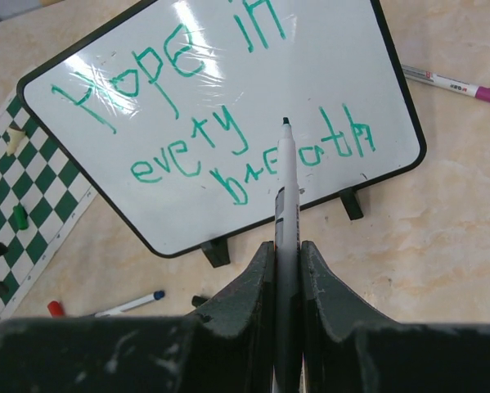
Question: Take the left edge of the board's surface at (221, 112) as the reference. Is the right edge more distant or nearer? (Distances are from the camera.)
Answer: nearer

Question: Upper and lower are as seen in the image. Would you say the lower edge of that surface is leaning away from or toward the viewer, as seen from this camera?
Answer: away

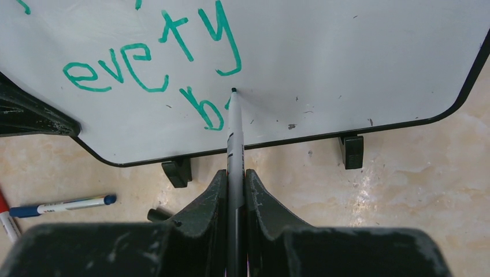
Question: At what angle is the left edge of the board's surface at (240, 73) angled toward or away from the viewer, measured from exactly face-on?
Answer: 3° away

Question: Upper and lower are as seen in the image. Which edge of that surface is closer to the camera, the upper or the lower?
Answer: upper

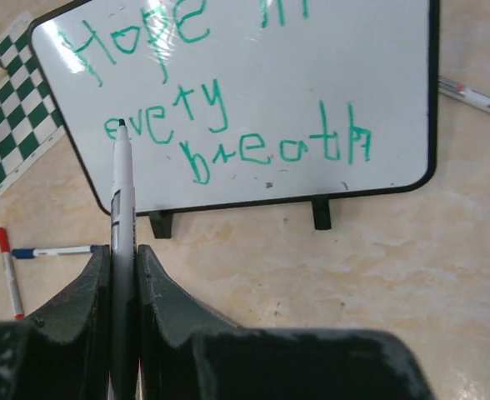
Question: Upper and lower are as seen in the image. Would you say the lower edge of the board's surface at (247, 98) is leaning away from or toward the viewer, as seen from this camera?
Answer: away

